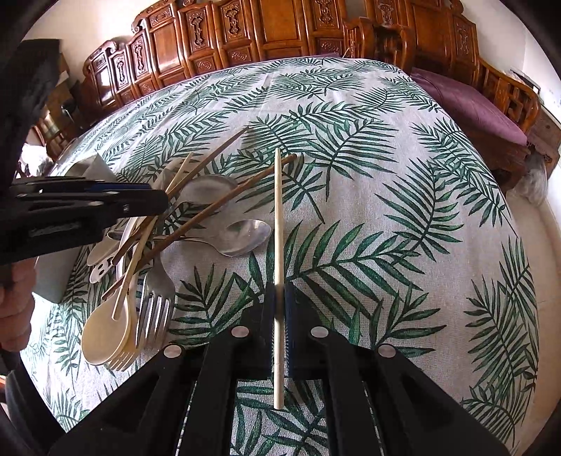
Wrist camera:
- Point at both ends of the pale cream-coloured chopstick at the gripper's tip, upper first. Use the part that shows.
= (278, 148) and (280, 409)
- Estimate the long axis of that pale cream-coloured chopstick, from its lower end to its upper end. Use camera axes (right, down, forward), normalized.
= (-0.01, -0.83, 0.56)
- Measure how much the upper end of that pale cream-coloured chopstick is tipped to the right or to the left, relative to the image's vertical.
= 1° to the left
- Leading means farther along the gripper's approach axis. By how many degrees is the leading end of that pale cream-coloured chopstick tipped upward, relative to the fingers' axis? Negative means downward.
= 44
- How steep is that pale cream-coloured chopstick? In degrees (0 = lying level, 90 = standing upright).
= 0°
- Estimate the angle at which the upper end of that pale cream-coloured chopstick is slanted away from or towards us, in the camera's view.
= 30° away from us
